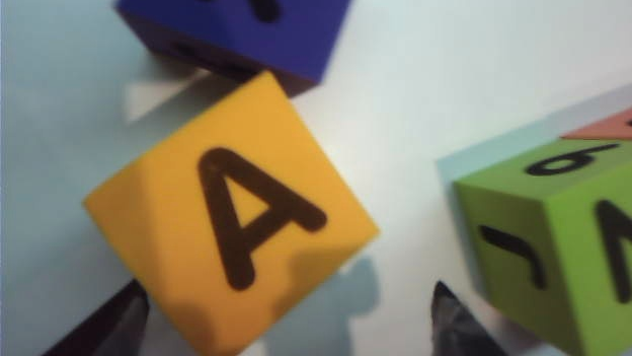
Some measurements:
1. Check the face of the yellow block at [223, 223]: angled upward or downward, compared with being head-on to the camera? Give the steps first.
Normal (right, down, forward): [0.20, 0.08, -0.98]
Result: Downward
